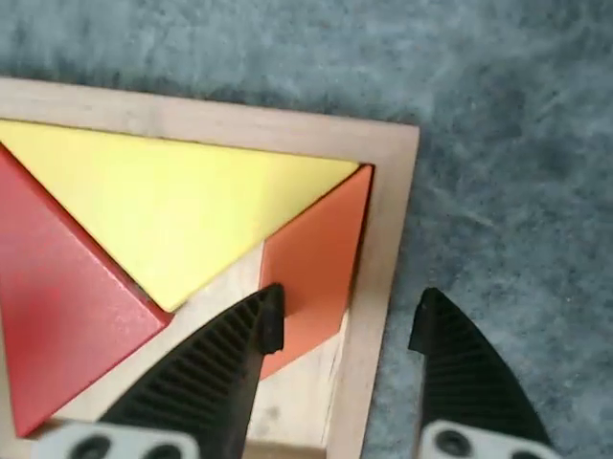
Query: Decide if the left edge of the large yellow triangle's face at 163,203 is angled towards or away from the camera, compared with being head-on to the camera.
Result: Away
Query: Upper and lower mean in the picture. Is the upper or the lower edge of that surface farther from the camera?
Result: Lower
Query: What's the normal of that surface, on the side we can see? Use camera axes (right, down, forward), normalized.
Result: x=-0.07, y=0.31, z=-0.95
